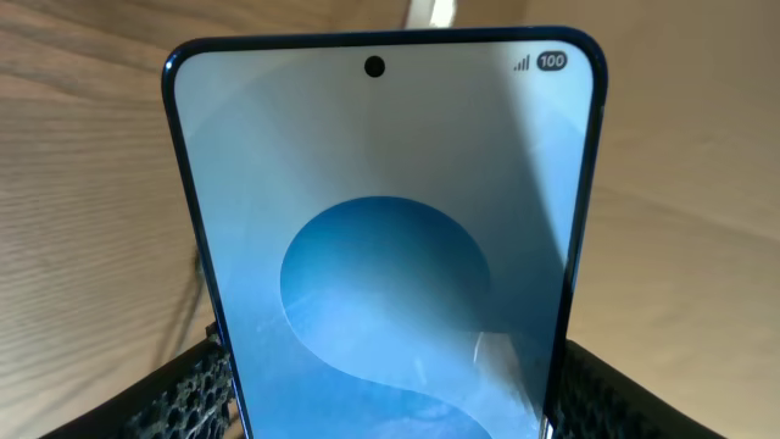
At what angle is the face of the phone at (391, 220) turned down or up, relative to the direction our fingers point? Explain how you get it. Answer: Normal (right, down, forward): (-0.05, 0.35, -0.94)
Fingers: (0.01, -0.44, 0.90)
Result: Up by 6°
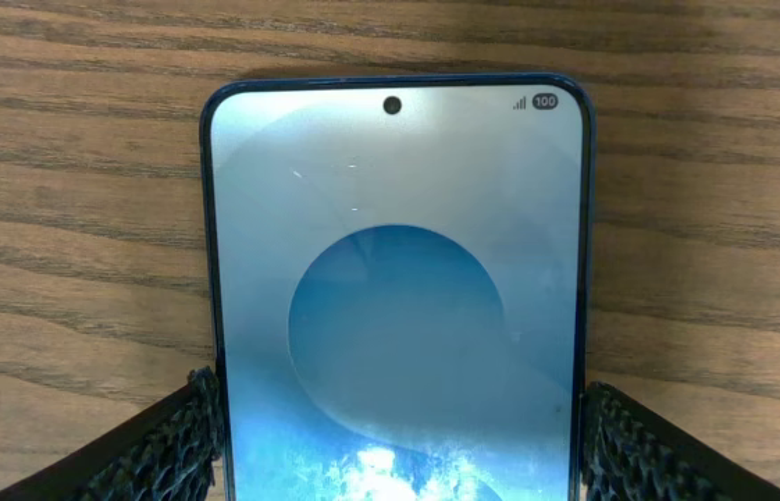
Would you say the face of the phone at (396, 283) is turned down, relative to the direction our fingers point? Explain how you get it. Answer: Normal (right, down, forward): (-0.05, 0.14, -0.99)
Fingers: (0.02, -0.44, 0.90)
Result: Nope
